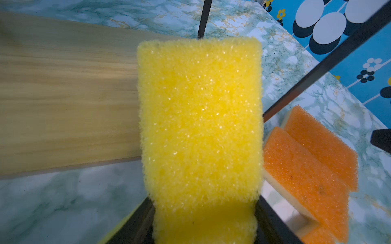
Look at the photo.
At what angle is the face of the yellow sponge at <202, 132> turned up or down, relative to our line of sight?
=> Down by 10 degrees.
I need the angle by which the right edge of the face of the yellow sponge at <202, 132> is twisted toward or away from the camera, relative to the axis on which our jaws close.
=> Toward the camera by 1 degree.
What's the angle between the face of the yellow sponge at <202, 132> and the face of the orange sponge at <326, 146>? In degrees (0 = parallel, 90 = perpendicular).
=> 39 degrees.
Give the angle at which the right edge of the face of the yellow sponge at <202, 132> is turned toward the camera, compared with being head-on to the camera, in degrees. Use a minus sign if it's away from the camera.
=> 1
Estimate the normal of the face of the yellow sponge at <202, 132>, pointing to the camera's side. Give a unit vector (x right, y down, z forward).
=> x=-0.07, y=0.11, z=-0.99
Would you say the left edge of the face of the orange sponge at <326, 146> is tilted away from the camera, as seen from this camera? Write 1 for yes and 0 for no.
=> 0
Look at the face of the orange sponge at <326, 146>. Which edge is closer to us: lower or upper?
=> The lower edge.
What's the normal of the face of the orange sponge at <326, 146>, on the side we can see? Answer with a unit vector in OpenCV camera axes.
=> x=0.22, y=-0.47, z=-0.86
